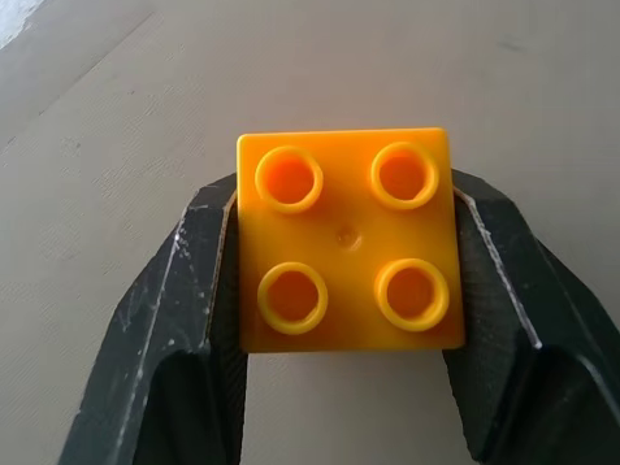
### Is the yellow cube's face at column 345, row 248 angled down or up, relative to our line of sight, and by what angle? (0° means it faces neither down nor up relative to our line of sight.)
up by 6 degrees

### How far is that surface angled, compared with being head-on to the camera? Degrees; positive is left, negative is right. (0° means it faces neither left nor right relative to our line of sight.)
-4

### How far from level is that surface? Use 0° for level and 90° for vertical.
5 degrees

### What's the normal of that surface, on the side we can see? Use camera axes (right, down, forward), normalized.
[0.00, -0.13, -0.99]

